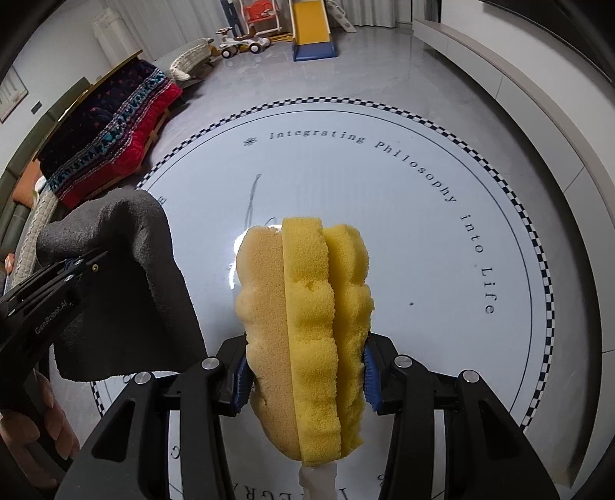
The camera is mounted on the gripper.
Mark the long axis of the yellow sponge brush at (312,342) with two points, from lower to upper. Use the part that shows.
(320,464) and (304,217)

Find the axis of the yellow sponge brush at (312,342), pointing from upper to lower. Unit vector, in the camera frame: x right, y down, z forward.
[0.06, 0.96, -0.27]

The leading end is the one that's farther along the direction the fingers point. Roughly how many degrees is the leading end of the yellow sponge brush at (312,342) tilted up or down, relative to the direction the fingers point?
62 deg up

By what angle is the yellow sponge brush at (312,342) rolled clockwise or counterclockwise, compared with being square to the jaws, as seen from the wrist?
4 deg counterclockwise

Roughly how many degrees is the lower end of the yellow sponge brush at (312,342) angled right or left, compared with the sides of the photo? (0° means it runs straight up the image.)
3 deg right

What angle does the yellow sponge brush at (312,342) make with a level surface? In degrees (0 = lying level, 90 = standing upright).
10 deg

